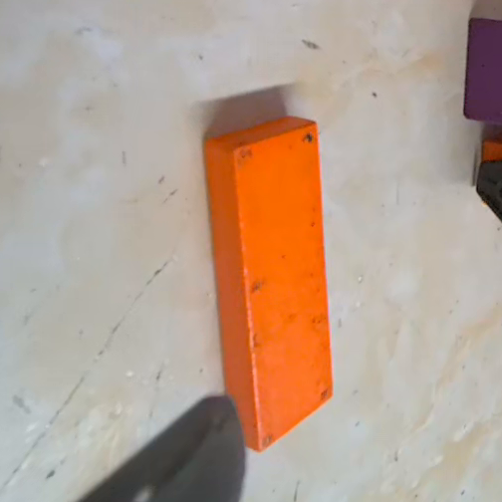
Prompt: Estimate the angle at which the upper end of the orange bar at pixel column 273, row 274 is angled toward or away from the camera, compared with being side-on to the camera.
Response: 27 degrees toward the camera

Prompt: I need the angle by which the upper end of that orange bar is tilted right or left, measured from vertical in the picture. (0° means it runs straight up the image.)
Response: 5 degrees left

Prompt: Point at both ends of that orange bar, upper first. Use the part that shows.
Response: column 260, row 121 and column 287, row 442

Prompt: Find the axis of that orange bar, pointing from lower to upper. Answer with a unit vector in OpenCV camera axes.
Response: x=-0.13, y=-0.91, z=-0.40

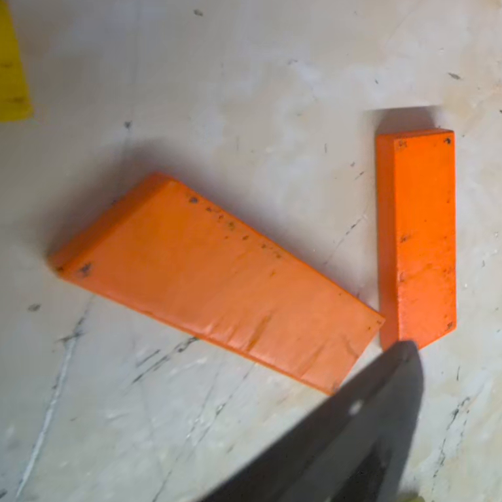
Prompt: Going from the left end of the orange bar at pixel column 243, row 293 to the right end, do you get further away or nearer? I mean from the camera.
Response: further away

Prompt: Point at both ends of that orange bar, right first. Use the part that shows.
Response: column 357, row 360 and column 102, row 212

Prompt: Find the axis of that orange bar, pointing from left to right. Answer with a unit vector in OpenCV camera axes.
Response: x=0.70, y=0.58, z=0.42

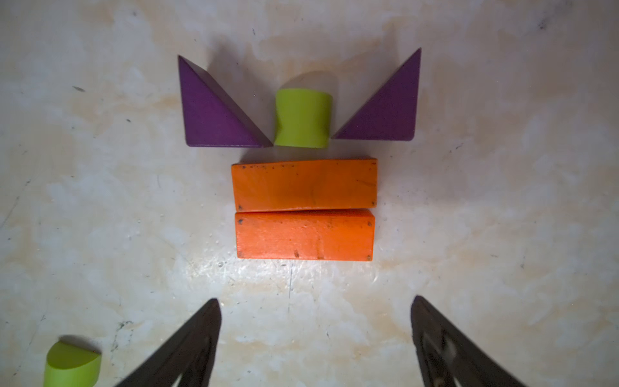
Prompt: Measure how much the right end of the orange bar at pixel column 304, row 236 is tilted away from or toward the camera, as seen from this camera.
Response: 1 degree toward the camera

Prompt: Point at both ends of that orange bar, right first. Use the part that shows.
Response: column 375, row 238 and column 234, row 234

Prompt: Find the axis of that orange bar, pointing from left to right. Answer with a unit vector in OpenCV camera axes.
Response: x=1.00, y=0.03, z=0.00

